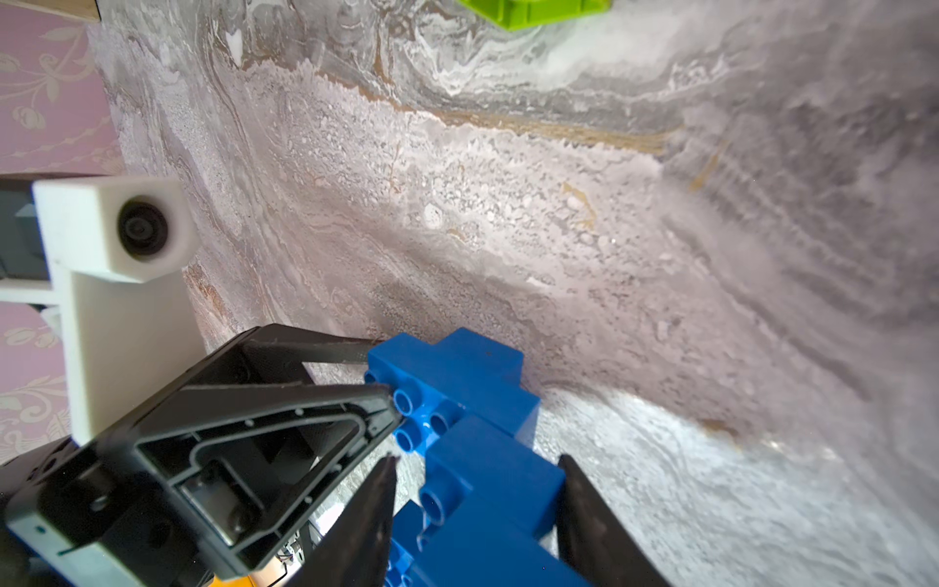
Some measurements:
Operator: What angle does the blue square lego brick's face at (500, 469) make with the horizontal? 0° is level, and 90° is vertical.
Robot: 86 degrees.
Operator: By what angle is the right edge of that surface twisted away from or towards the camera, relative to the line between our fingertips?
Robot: 1 degree away.
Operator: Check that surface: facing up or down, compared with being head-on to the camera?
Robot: Up.
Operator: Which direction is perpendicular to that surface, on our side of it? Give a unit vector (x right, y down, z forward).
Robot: (0.03, -0.90, -0.44)
